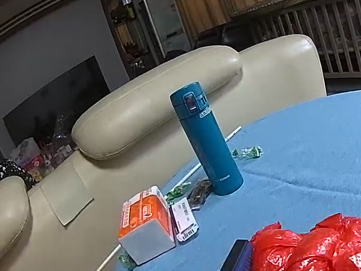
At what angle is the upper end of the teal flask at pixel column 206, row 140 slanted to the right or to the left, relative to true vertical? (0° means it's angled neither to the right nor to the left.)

0 degrees.

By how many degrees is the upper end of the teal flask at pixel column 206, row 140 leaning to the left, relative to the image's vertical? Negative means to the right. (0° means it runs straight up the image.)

25

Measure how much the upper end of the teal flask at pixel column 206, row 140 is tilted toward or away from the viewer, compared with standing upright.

Toward by 1 degree.

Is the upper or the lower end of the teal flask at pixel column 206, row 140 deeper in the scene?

Lower.

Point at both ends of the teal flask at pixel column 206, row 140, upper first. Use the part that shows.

column 183, row 86 and column 232, row 193

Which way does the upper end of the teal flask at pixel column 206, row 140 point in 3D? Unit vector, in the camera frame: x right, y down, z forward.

x=-0.44, y=-0.85, z=-0.30

